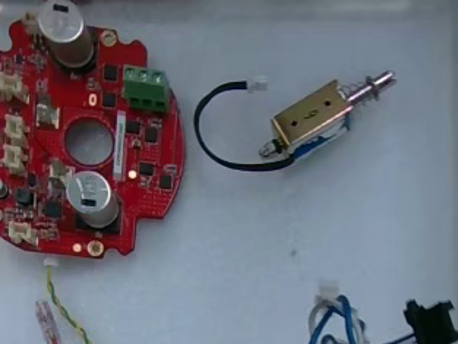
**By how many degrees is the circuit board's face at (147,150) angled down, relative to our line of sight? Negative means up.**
-26

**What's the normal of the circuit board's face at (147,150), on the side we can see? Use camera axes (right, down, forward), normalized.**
(0.01, -0.42, -0.91)

